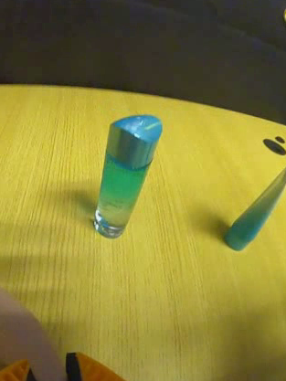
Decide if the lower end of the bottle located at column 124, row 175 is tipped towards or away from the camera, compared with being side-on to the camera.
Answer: Away
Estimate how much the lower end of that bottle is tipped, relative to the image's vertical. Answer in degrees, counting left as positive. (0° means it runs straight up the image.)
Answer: 13
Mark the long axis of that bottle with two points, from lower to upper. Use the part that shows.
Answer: column 108, row 237 and column 138, row 112
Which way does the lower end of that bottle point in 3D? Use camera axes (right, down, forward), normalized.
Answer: [-0.21, 0.71, 0.67]
